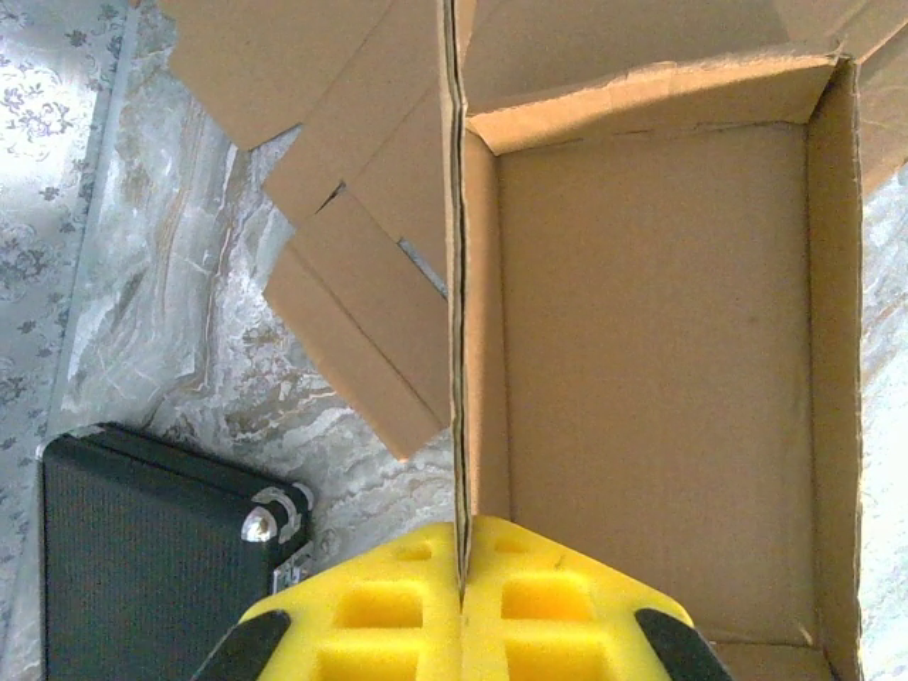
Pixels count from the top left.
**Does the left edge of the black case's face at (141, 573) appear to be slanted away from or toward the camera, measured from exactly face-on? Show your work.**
Normal (right, down, forward): (-0.33, 0.15, -0.93)
Result: away from the camera

